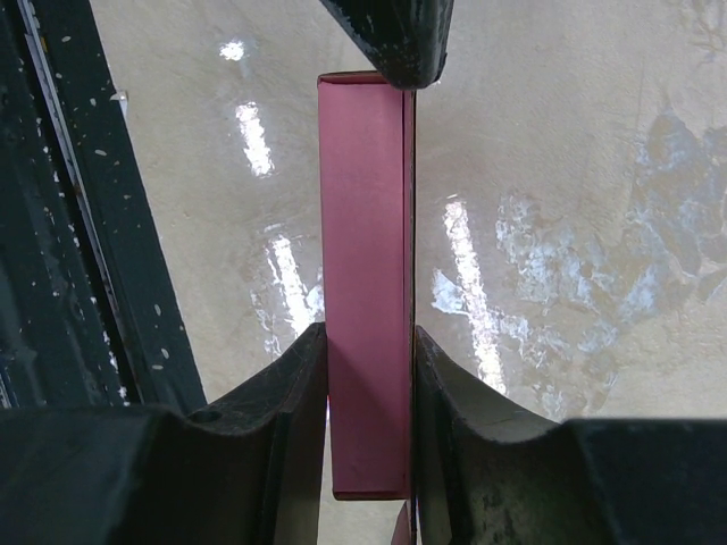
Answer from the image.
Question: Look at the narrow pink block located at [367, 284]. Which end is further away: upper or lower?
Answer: The lower end.

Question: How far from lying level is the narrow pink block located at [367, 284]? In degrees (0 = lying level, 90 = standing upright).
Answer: 4 degrees.

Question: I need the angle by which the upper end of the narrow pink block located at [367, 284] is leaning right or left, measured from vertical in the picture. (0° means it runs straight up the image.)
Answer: Left by 1 degree.

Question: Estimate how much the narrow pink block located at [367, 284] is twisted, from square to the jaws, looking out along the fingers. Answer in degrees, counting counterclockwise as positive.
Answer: 1

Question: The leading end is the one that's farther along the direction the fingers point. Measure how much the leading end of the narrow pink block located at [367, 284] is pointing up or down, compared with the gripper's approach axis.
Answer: Up by 50 degrees.

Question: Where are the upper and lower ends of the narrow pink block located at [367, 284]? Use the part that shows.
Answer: [364, 73] and [370, 498]

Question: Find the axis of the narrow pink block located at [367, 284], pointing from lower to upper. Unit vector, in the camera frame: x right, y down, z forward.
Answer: (-0.02, -0.99, -0.17)

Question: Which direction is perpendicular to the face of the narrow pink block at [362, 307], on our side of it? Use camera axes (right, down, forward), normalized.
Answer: (-0.10, 0.17, -0.98)

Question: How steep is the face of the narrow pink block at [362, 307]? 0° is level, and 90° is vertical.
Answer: 5 degrees.

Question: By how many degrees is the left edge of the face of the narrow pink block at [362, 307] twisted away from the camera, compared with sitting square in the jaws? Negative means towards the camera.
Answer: 4

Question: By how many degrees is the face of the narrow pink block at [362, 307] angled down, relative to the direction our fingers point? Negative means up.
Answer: -40

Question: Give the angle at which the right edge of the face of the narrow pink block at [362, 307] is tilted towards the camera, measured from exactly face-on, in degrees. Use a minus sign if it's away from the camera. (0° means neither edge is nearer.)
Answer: 6

